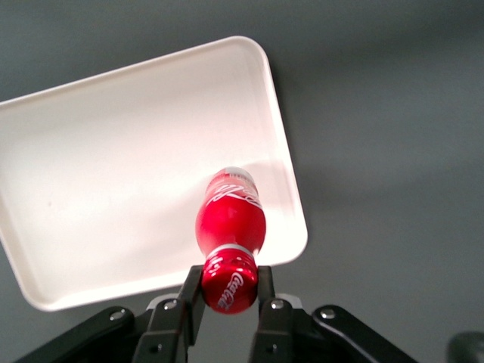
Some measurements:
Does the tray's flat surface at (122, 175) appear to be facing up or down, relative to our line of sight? Down.
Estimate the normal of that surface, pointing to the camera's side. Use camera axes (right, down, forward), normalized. x=-0.05, y=0.17, z=-0.98
